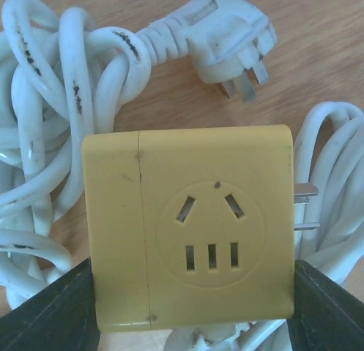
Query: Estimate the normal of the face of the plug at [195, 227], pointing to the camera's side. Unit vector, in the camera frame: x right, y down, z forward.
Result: x=-0.01, y=0.08, z=-1.00
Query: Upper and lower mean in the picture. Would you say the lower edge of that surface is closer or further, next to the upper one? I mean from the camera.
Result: Further
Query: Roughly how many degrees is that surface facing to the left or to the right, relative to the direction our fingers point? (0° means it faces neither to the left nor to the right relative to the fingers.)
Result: To the right by 3°
